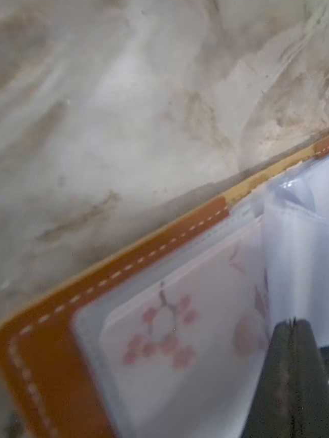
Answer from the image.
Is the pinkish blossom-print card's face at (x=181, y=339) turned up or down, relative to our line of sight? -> Down.
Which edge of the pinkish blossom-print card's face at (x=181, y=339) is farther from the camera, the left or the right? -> Right.
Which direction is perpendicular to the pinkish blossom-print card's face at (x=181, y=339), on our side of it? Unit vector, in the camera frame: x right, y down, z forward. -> (0.38, 0.10, -0.92)
